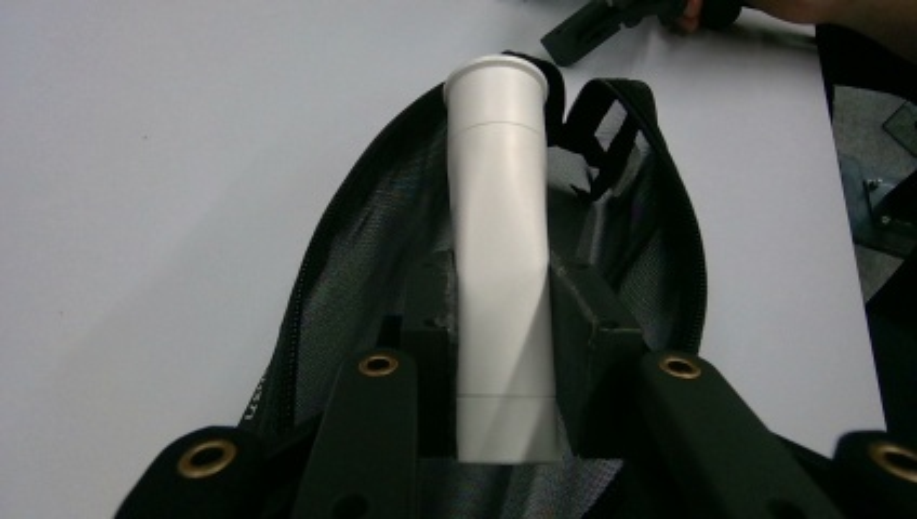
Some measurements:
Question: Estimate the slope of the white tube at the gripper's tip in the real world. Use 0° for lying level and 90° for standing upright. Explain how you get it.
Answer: Ends: lower <508, 462>; upper <498, 56>
Axis, upper to lower (right, down, forward): [-0.01, 0.94, -0.34]
Up: [0.07, -0.57, -0.82]
Result: 15 degrees

